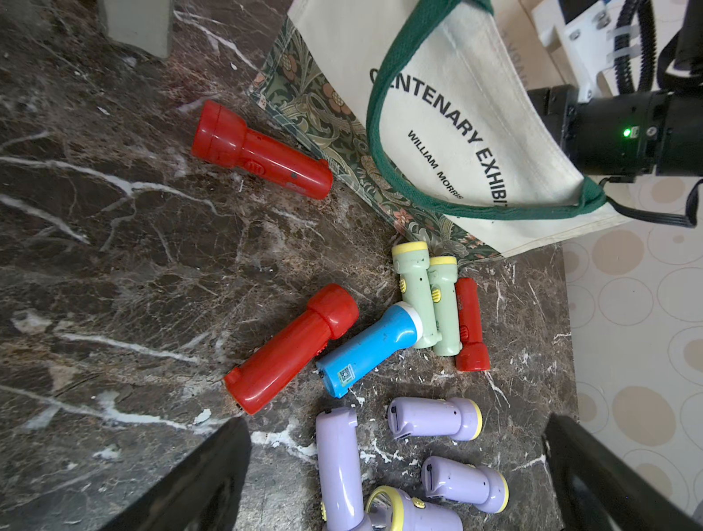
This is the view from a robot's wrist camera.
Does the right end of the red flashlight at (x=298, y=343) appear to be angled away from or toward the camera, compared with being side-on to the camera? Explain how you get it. Ends: right (x=350, y=294); left (x=236, y=402)
Axis, left to right (right, down, forward): [0.69, -0.57, 0.45]
Result: away
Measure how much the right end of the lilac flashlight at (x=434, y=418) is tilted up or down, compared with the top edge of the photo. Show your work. Ends: right (x=482, y=420); left (x=387, y=416)
Result: 3 degrees down
